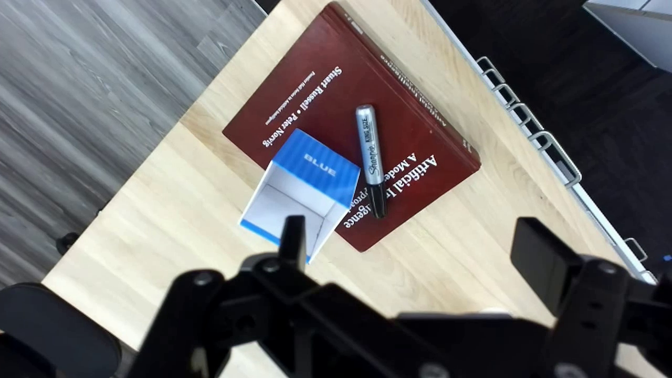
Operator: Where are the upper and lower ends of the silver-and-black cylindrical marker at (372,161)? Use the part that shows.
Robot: (364,104) and (380,218)
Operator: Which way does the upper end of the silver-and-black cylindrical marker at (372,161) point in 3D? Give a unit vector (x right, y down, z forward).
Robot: [-0.17, -0.87, -0.46]
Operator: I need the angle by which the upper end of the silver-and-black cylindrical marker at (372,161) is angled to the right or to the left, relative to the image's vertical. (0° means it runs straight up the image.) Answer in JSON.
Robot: {"direction": "left", "degrees": 8}
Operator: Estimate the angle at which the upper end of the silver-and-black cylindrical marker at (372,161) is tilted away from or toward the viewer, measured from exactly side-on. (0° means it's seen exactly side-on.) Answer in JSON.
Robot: {"direction": "toward", "degrees": 25}
